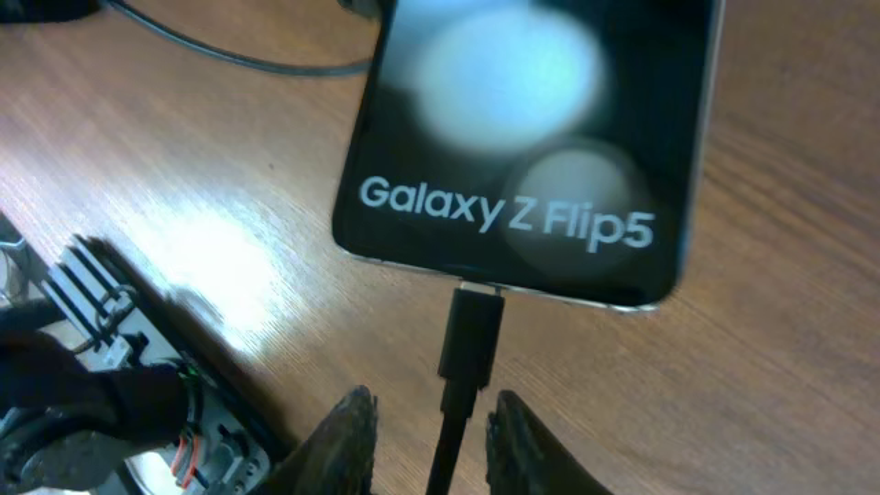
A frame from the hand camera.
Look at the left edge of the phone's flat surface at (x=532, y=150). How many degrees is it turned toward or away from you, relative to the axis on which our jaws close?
14° away
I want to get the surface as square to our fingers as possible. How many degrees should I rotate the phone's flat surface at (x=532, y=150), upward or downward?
turn it 38° down
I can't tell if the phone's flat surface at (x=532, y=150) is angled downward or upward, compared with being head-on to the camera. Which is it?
up
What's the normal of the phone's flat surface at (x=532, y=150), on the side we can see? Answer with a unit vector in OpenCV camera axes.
x=-0.23, y=-0.22, z=-0.95
